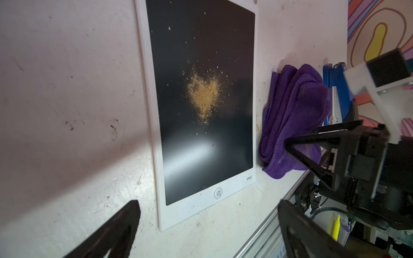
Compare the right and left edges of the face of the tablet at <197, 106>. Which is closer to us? Left
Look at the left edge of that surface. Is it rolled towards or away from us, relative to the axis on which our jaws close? Towards
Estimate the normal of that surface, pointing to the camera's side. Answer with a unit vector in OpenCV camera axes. x=0.55, y=0.12, z=-0.83
